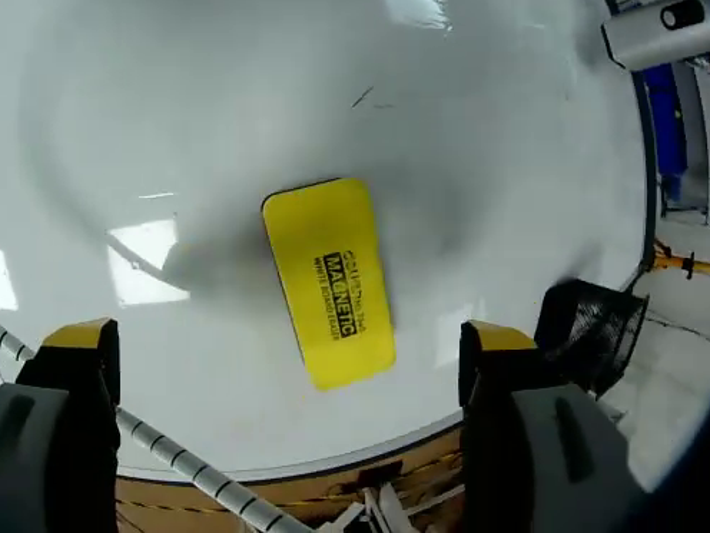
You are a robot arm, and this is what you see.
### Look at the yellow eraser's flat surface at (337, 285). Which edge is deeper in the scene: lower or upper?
Lower.

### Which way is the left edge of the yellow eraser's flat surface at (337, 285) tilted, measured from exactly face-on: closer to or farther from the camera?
Closer.

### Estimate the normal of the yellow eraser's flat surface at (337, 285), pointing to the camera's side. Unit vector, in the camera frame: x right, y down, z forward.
[0.30, 0.23, -0.93]

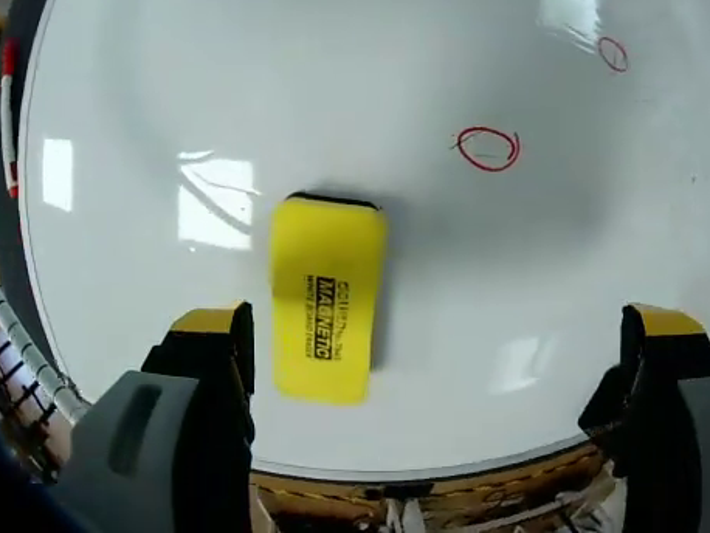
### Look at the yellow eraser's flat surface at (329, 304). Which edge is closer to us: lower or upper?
Upper.

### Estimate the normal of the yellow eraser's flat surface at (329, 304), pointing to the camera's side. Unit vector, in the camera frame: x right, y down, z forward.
[0.03, 0.33, -0.94]

